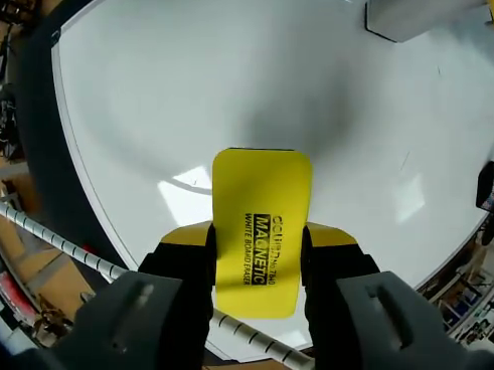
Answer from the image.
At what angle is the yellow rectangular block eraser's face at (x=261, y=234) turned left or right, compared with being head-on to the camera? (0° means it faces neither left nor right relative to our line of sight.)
0°
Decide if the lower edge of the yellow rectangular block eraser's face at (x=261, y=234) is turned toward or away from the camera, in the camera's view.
away from the camera
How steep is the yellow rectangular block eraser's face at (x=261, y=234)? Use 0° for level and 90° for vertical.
8°
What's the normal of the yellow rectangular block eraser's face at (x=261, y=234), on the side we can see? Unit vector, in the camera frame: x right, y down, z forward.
[-0.06, 0.17, -0.98]
